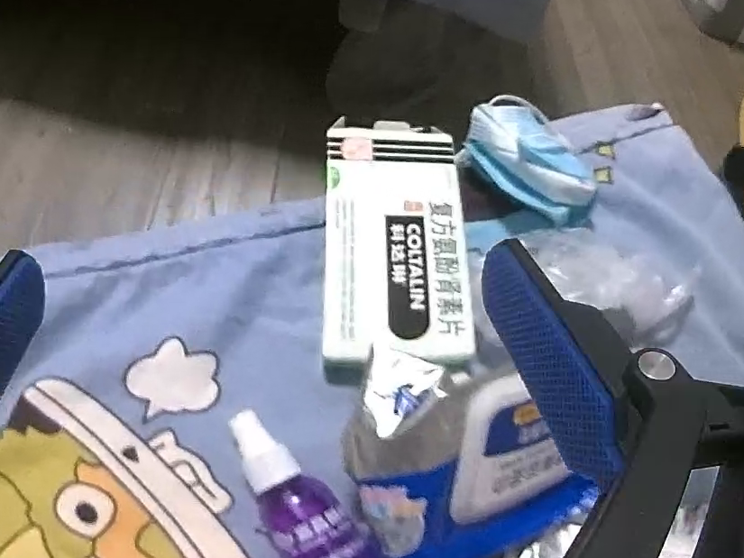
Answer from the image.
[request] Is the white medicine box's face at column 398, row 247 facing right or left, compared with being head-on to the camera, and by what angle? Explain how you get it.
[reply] Normal (right, down, forward): [0.13, -0.36, -0.93]
Result: right by 11 deg
